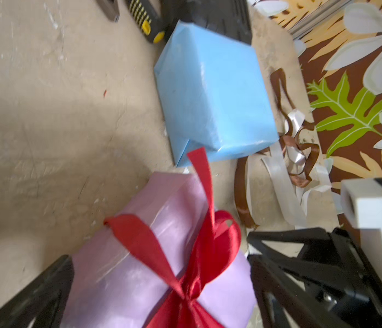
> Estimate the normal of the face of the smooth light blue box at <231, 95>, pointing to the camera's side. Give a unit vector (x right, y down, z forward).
[0.63, -0.18, -0.75]
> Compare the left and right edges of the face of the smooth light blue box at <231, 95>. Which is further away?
Right
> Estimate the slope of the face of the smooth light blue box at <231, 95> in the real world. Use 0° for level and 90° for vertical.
1 degree
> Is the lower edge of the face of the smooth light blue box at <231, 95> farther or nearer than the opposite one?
Nearer
